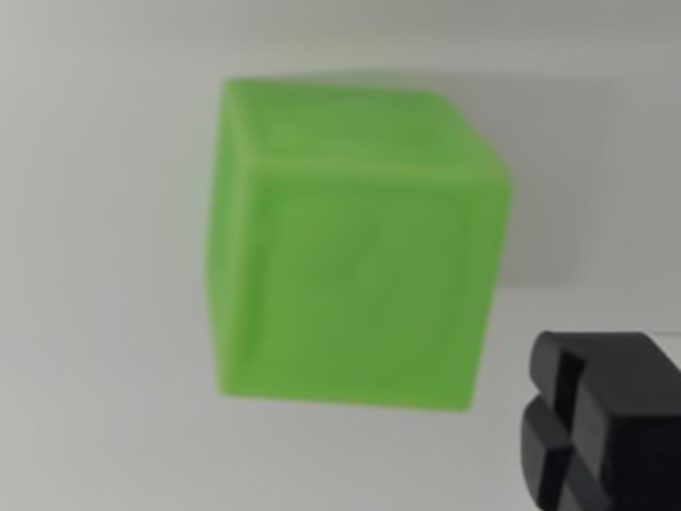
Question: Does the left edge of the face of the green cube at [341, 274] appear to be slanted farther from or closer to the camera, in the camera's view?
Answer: Closer

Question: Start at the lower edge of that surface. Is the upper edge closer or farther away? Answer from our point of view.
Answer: Closer

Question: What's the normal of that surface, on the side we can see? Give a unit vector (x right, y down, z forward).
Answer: [0.12, 0.49, -0.86]

